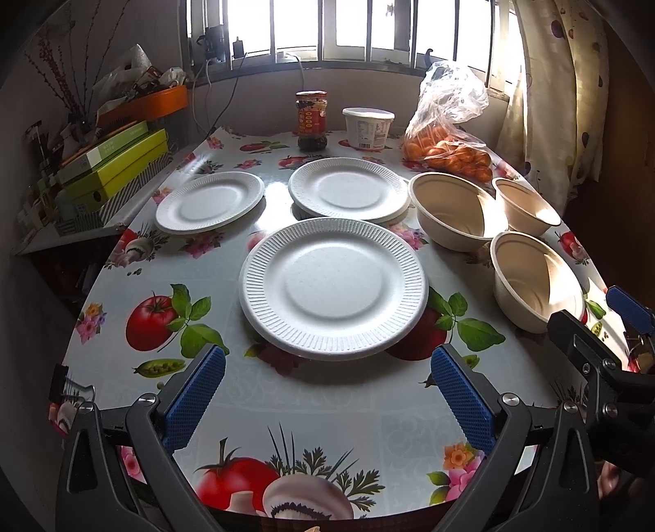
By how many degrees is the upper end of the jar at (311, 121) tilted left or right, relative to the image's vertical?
left by 1°

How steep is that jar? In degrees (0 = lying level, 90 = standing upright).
89°

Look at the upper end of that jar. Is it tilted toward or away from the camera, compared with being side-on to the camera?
toward

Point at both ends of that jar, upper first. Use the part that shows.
(311, 90) and (312, 151)

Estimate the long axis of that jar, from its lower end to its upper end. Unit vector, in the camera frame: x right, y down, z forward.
x=0.01, y=-0.72, z=-0.69

